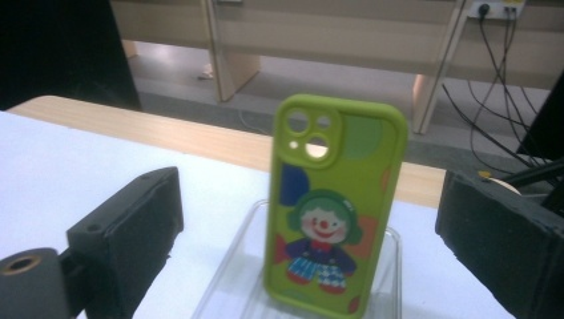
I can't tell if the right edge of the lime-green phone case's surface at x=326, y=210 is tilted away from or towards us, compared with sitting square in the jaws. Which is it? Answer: towards
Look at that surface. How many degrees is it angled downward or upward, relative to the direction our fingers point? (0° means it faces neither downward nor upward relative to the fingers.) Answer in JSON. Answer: {"direction": "down", "degrees": 1}
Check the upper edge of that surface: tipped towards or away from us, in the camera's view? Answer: towards
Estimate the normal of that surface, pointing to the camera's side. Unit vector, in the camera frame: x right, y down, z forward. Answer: x=-0.28, y=0.30, z=-0.91
